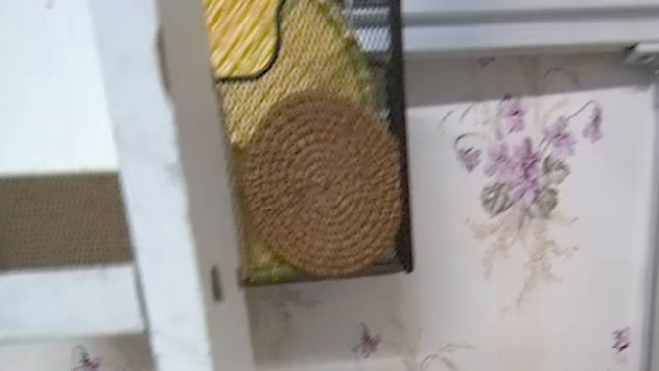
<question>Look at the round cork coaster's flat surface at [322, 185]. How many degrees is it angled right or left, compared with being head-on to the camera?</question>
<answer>Right by 1 degree.</answer>
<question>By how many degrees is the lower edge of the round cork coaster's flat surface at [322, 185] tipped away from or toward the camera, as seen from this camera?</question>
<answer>Toward by 2 degrees.</answer>
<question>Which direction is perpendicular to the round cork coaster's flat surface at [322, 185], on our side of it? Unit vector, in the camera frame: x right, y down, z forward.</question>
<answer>x=0.02, y=-0.03, z=-1.00</answer>
